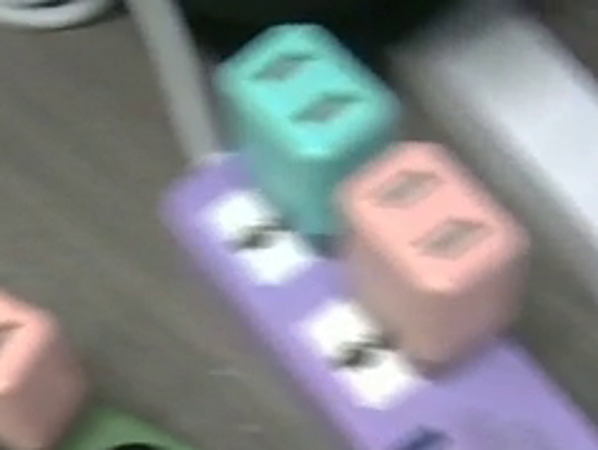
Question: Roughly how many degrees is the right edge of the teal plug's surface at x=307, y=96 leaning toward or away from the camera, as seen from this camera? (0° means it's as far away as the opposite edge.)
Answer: toward by 6°

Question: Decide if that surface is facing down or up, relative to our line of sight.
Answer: up

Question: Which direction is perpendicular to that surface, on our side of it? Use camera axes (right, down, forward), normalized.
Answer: x=-0.08, y=-0.55, z=-0.83

